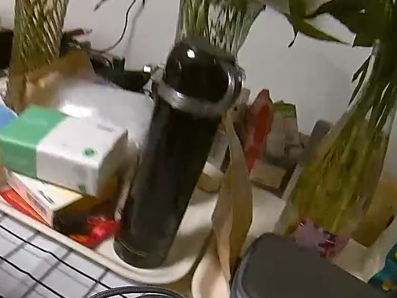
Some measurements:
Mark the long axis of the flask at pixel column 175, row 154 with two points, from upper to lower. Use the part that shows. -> column 213, row 42 and column 133, row 266
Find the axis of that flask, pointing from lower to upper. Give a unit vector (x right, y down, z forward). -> (0.34, -0.84, -0.43)
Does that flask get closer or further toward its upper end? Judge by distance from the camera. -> closer
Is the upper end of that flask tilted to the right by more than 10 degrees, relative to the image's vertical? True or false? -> true
